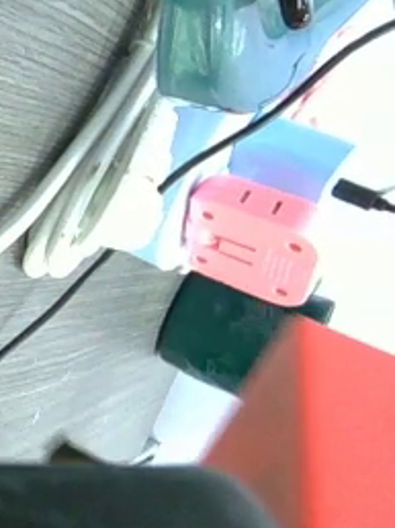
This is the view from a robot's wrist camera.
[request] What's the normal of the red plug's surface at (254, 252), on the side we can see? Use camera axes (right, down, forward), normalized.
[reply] x=-0.45, y=0.70, z=-0.55
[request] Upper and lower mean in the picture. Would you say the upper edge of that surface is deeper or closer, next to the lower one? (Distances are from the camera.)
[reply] Closer
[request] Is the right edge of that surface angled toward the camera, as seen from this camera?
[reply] Yes
